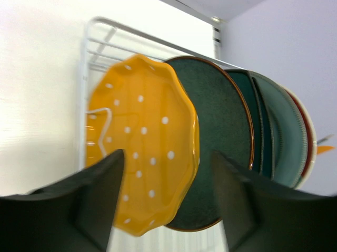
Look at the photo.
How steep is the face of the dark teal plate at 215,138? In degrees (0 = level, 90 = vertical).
70°
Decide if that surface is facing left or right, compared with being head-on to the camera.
Left
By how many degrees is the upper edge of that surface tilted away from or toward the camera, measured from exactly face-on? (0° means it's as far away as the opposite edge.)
Away by 5°
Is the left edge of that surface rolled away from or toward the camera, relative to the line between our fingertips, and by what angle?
Away by 31°
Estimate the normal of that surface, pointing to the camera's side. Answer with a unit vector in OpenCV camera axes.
x=-0.52, y=-0.14, z=-0.84
